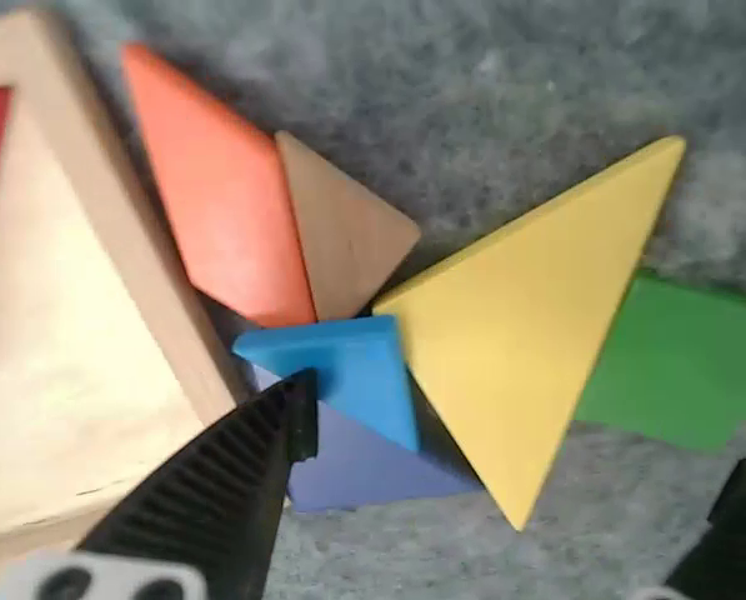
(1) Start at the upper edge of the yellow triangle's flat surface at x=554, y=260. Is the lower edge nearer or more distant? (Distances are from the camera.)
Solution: More distant.
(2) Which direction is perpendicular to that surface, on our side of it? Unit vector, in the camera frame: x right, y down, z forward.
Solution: [-0.11, 0.34, -0.93]
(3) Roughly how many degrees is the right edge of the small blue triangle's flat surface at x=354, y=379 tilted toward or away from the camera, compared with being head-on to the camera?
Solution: Toward by 5°.
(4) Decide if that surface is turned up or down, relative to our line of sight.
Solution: Down.
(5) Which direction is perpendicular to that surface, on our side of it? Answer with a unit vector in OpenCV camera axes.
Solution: [-0.03, 0.57, -0.82]
